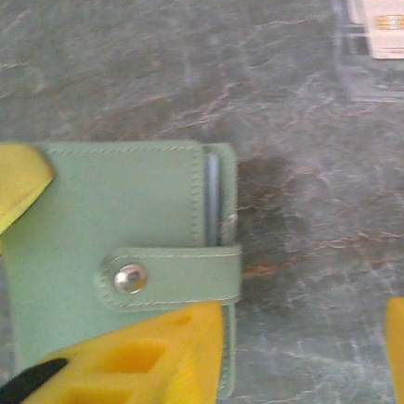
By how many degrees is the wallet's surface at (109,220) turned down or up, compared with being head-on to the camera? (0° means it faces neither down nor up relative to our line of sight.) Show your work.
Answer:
Normal (right, down, forward): [-0.14, -0.05, -0.99]
Result: 0°
